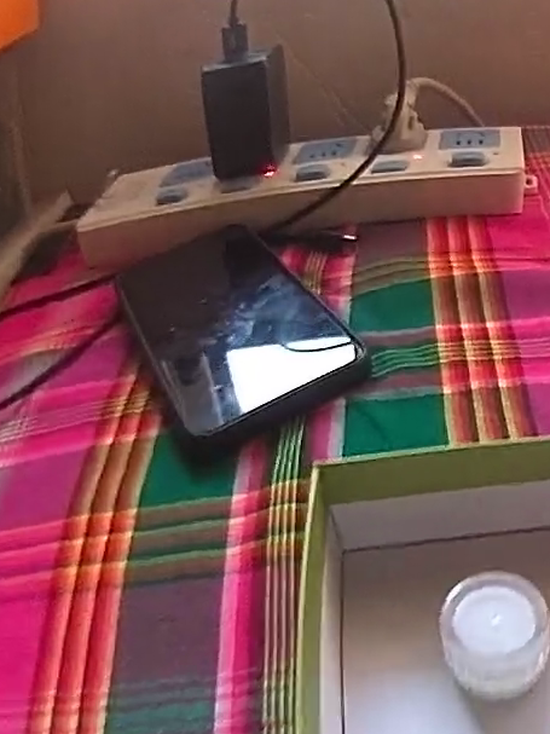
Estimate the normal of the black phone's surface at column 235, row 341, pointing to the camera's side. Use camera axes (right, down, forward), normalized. (-0.22, -0.79, -0.57)
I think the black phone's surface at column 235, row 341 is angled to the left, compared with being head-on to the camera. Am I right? Yep
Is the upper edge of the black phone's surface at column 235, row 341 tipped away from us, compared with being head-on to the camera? Yep
